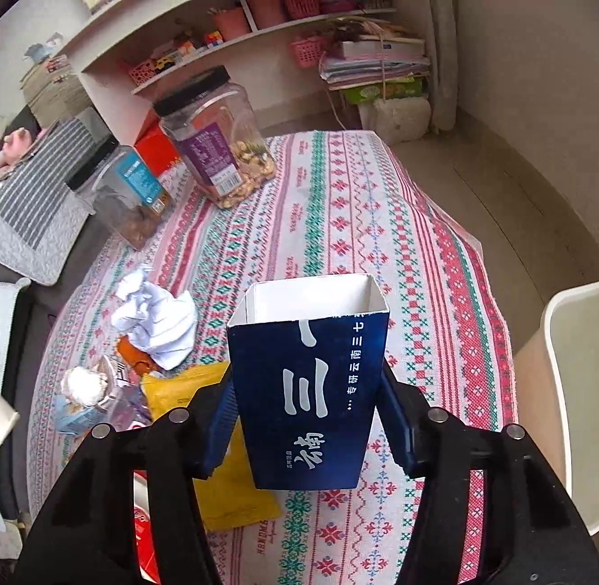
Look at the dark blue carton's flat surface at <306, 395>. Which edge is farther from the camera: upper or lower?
Lower.
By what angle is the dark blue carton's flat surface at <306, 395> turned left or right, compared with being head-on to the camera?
Right by 2°.
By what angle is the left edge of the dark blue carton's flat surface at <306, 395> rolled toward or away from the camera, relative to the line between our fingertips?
Toward by 2°.
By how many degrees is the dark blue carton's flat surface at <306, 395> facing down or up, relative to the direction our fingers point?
Down by 2°.
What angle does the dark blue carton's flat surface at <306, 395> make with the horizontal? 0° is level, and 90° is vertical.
50°.
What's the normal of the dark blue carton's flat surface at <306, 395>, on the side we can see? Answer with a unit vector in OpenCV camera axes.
x=0.00, y=0.28, z=-0.96
